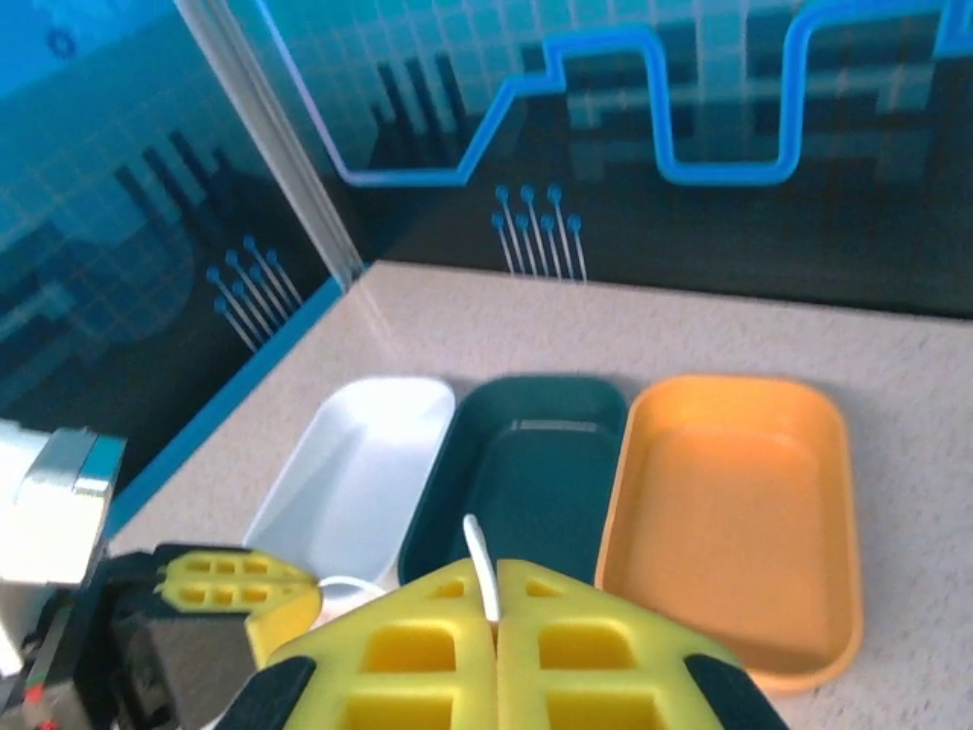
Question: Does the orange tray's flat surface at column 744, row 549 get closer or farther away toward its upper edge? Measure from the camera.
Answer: farther away

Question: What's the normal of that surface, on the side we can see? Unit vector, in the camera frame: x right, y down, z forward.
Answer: (-0.29, -0.69, -0.66)

